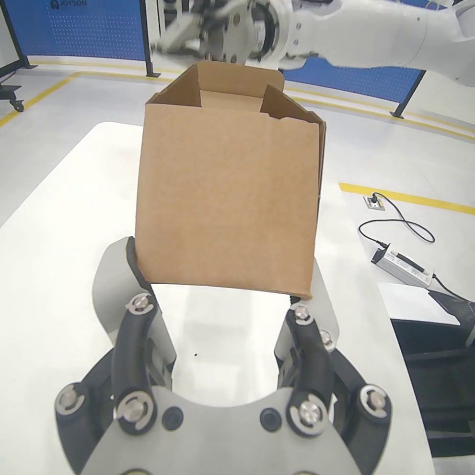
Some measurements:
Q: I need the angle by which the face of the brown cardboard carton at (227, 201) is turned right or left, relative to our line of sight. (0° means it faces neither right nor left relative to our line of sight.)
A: 1 deg right
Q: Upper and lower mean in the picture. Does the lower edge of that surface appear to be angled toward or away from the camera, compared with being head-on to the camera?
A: toward
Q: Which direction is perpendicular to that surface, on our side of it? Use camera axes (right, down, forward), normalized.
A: x=0.05, y=-0.12, z=-0.99
